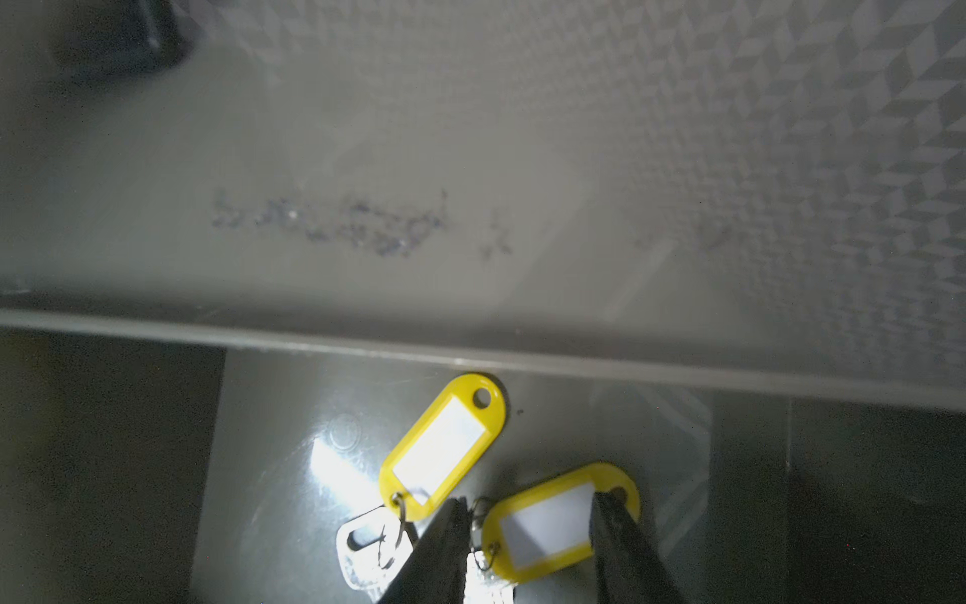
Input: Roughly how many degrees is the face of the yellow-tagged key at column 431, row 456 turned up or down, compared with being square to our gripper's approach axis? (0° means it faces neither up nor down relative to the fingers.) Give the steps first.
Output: Normal (right, down, forward): [-0.09, -0.07, -0.99]
Fingers: [0.03, -0.43, 0.90]
Result: 30° up
